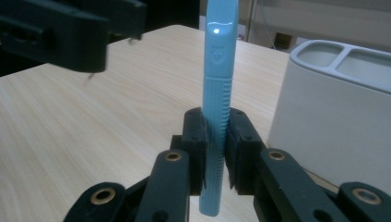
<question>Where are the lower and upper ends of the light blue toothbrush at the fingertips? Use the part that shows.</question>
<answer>(212, 216) and (221, 0)</answer>
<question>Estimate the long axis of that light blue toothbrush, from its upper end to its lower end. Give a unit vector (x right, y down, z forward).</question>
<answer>[0.01, 0.91, 0.41]</answer>
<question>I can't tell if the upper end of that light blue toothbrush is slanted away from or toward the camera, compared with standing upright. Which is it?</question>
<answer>away</answer>
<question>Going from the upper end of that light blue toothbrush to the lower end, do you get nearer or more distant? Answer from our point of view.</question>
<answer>more distant</answer>
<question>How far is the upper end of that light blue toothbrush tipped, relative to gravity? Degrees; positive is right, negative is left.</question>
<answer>-2</answer>
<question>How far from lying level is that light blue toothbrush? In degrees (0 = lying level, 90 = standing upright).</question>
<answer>75°</answer>
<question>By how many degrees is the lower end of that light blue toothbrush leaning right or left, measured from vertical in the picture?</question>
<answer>left by 2°</answer>
